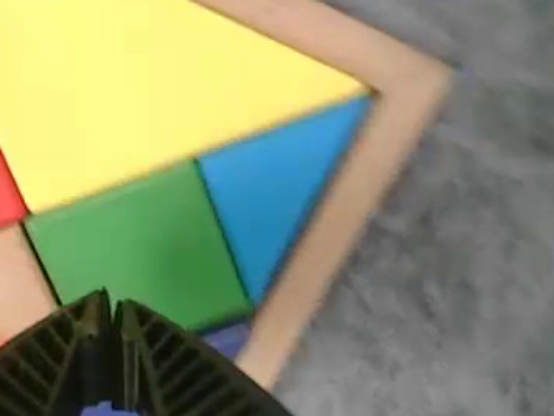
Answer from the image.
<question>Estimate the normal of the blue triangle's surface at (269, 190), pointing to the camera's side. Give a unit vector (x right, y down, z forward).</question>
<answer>x=0.19, y=0.31, z=-0.93</answer>
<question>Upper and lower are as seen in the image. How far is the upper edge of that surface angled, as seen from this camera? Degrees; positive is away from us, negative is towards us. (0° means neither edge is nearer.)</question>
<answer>-17</answer>
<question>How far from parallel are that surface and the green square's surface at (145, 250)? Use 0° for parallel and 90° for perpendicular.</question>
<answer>2°</answer>
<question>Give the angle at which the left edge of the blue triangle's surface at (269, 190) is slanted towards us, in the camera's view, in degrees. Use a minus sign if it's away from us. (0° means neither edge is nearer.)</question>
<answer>11</answer>
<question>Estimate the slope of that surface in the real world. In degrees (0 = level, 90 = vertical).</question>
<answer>1°</answer>
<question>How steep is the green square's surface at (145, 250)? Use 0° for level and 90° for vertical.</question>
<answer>1°</answer>
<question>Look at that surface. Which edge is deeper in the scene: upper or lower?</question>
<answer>the lower edge</answer>
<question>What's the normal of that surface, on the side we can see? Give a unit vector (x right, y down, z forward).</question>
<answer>x=0.22, y=0.30, z=-0.93</answer>
